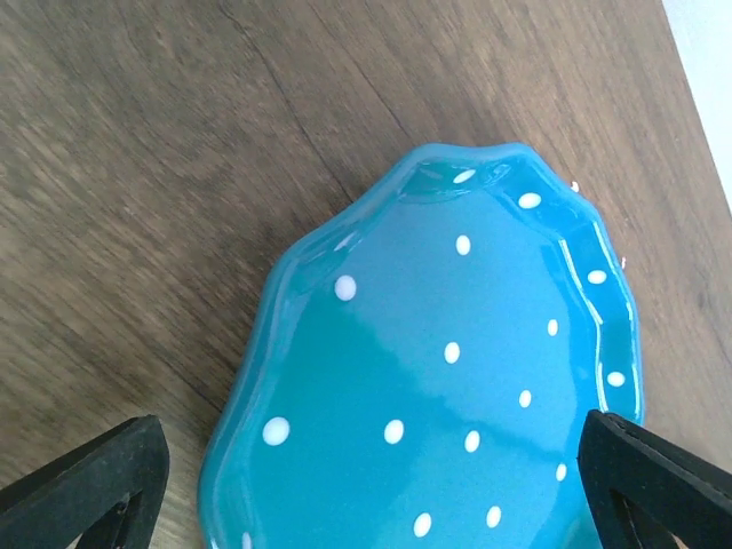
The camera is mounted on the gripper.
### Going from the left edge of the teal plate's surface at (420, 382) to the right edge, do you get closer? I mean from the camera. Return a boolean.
false

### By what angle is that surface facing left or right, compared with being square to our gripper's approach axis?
right by 37°

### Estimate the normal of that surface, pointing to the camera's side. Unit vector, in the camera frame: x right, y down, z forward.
(0.55, 0.01, -0.83)

